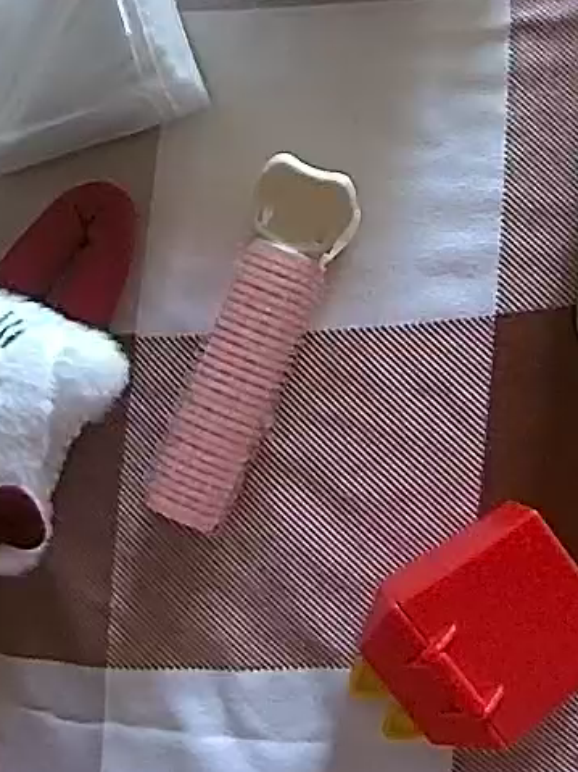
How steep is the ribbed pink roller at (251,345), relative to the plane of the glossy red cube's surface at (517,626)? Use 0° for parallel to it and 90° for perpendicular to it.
2 deg

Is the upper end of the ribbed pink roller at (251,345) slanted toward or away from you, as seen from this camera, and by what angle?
away by 3 deg

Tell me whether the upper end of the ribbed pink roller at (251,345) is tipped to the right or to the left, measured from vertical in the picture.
right

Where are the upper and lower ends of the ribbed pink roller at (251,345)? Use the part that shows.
(327,166) and (173,522)

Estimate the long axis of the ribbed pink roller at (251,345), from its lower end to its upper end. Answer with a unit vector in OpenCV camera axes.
[0.39, -0.92, 0.03]

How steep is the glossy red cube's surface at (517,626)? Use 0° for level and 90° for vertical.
10 deg

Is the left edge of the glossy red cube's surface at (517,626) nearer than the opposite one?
yes

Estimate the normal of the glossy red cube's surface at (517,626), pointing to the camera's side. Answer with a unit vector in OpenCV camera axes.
[0.10, -0.03, -0.99]

